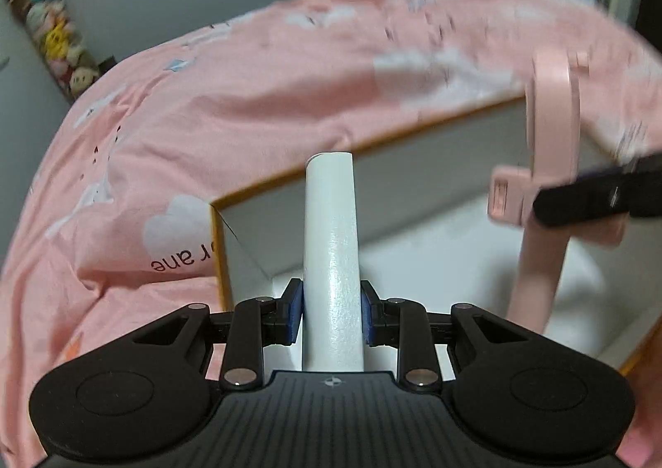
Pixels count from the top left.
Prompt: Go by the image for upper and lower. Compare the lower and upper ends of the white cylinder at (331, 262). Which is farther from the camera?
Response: Upper.

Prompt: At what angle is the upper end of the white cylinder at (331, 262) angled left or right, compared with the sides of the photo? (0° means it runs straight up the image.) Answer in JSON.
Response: {"direction": "left", "degrees": 1}

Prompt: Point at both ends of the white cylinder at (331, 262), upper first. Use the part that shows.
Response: (329, 152) and (333, 372)

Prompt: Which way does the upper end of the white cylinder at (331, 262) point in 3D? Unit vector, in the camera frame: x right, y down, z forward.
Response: (-0.01, -0.91, 0.41)

